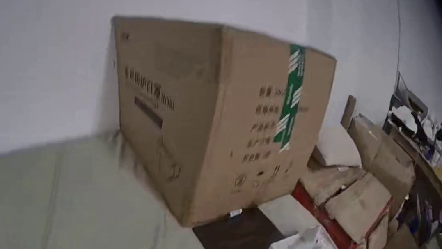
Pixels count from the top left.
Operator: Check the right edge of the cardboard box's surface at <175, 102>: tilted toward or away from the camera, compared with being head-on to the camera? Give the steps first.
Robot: Normal (right, down, forward): x=-0.75, y=0.09, z=-0.65
Result: Toward the camera
